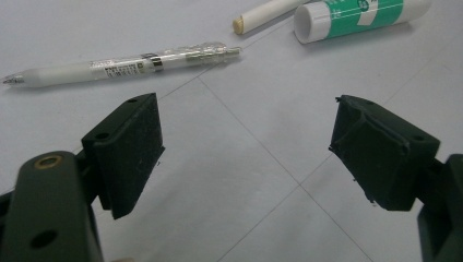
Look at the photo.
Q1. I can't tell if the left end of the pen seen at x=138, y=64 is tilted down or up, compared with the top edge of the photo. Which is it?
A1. down

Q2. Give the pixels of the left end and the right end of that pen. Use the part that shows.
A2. x=4, y=84 and x=240, y=49

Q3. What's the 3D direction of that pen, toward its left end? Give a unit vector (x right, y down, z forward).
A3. x=-0.98, y=0.18, z=-0.10

